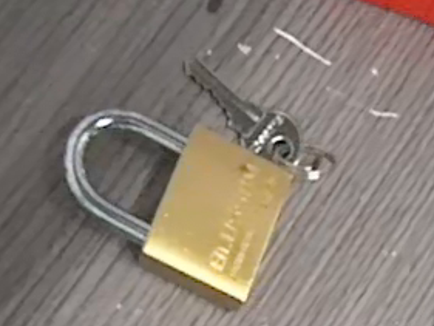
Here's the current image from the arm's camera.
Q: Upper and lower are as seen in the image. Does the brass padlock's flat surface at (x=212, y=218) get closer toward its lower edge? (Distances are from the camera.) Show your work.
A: Normal (right, down, forward): (0.17, -0.45, -0.88)
Result: yes
